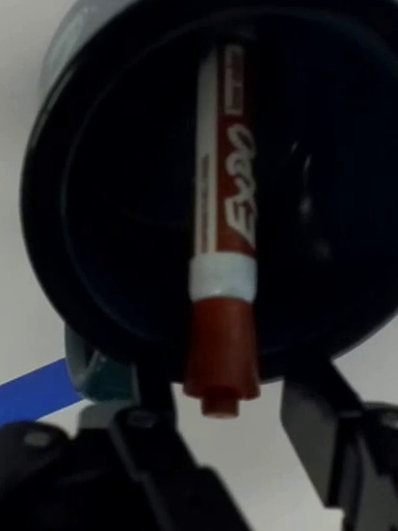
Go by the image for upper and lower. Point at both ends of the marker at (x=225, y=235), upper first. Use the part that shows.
(x=231, y=43) and (x=220, y=417)
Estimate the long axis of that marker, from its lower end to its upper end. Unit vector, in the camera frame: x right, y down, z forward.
(0.03, -0.94, 0.33)
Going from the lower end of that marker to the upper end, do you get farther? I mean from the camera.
yes
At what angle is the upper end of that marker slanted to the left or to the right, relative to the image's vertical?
2 degrees to the right
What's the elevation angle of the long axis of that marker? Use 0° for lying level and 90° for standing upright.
46 degrees
